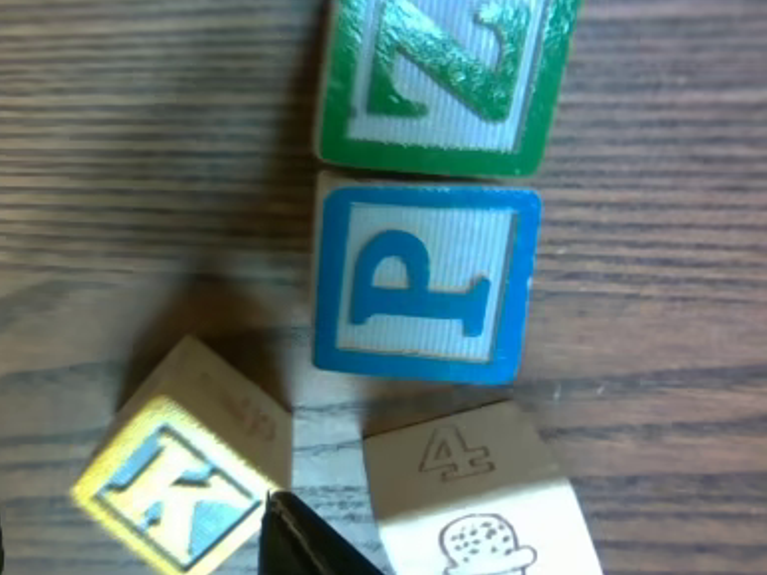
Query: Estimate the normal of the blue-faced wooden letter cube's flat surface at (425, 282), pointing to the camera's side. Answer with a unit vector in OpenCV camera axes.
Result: x=0.11, y=0.25, z=-0.96
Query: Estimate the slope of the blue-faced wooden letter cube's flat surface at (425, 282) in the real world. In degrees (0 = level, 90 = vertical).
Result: 1 deg.
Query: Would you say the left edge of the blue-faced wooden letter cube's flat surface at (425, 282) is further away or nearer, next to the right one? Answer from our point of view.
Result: Nearer.
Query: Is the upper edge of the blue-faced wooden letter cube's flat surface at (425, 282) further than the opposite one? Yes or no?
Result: No.
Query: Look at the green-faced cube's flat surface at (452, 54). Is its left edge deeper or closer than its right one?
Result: Closer.
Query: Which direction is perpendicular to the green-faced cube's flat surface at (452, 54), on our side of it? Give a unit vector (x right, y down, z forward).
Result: x=0.11, y=0.27, z=-0.96
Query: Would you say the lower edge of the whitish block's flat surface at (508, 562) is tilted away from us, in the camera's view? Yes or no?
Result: Yes.
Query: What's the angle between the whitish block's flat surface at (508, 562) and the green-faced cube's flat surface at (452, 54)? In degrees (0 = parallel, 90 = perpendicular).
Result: 2 deg.
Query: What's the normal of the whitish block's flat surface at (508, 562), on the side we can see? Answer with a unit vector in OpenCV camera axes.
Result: x=0.13, y=0.24, z=-0.96
